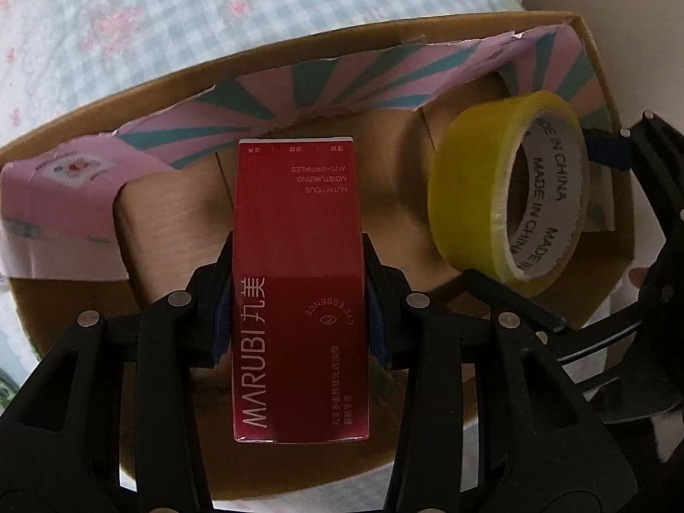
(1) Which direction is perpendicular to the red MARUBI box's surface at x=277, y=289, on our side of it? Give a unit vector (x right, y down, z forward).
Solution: (0.17, -0.08, -0.98)
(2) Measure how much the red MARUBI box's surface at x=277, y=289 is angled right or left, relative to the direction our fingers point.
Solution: right by 2 degrees
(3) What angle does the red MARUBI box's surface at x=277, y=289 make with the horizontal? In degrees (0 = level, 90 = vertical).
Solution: 18 degrees
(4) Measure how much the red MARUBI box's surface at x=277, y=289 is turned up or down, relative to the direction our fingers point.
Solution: up by 36 degrees
